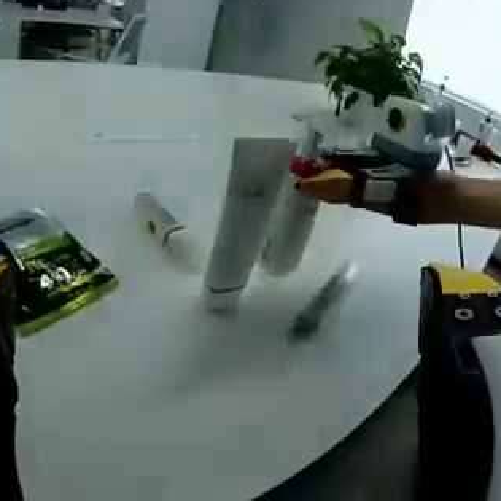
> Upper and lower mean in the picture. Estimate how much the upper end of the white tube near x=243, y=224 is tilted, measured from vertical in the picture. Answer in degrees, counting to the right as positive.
16
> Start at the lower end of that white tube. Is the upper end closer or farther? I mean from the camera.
Closer
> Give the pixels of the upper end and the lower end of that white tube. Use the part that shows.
x=267, y=135 and x=216, y=311
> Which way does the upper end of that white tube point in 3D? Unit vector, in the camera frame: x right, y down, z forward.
x=0.23, y=-0.75, z=-0.62
